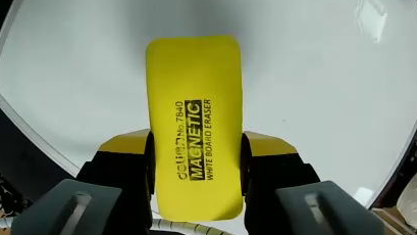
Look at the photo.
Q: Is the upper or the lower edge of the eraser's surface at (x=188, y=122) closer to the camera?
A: the upper edge
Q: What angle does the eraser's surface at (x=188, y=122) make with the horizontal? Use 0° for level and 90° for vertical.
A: 11 degrees
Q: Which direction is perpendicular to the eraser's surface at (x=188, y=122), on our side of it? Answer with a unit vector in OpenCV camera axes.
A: [0.03, 0.14, -0.99]
